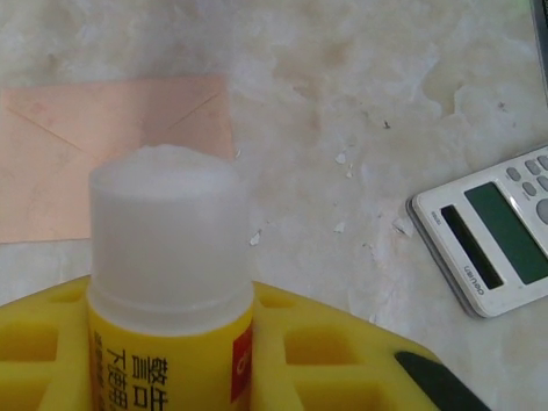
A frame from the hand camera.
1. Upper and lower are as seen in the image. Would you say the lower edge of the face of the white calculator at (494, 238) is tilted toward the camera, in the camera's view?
Yes.
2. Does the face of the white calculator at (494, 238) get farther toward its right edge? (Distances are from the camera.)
Yes.
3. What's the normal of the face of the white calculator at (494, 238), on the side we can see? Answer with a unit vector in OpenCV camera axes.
[0.17, -0.28, -0.95]
